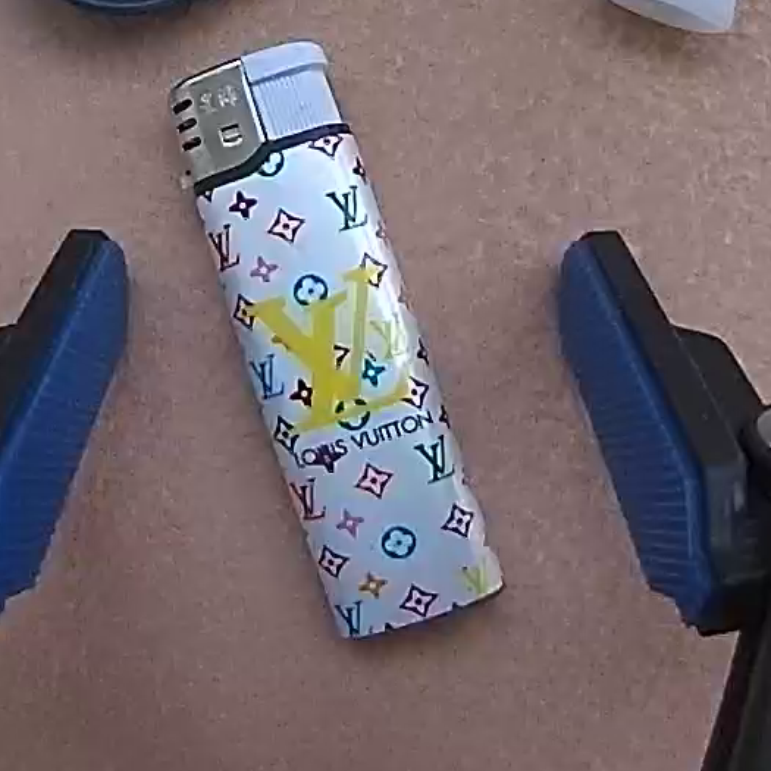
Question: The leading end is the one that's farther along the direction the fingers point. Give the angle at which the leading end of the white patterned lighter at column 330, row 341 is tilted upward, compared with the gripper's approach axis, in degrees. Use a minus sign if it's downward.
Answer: 54

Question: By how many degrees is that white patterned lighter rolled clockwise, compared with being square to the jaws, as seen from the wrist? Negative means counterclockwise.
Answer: -22

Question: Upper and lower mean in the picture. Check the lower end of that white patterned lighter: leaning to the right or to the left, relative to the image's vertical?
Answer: to the right

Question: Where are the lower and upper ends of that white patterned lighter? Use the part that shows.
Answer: column 427, row 620 and column 241, row 56

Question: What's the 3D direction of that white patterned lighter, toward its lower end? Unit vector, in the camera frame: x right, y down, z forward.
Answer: (0.31, 0.95, 0.05)

